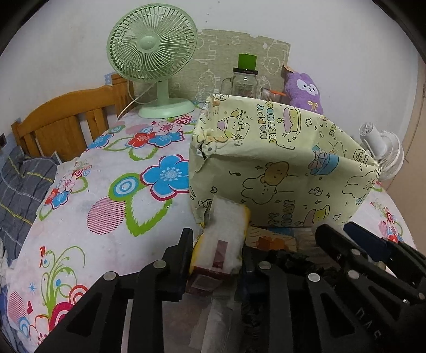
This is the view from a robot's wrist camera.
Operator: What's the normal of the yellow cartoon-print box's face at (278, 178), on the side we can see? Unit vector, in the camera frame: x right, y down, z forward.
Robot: x=-0.01, y=0.64, z=-0.77
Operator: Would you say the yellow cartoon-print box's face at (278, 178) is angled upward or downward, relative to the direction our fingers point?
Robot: Down
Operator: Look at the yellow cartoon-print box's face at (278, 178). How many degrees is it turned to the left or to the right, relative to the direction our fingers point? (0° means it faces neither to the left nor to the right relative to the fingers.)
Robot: 1° left
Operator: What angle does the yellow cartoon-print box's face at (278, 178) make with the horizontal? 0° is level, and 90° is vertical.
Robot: 89°
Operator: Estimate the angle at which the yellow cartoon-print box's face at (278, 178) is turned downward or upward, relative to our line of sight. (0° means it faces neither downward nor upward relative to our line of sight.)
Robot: 43° down
